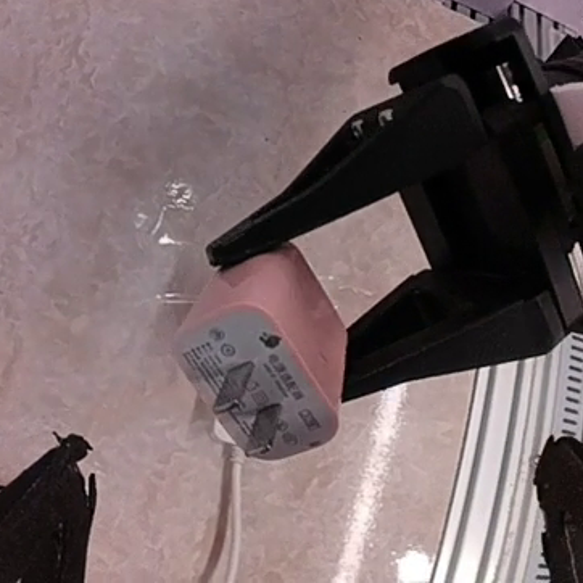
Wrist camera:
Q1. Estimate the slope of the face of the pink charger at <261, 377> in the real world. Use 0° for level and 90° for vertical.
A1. 46°

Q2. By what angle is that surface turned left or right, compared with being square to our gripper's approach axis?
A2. left by 6°

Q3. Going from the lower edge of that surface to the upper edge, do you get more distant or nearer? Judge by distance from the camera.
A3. nearer

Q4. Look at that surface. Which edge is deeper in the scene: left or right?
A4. left

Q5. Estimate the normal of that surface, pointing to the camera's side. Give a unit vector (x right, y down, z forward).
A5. [-0.13, 0.39, -0.91]

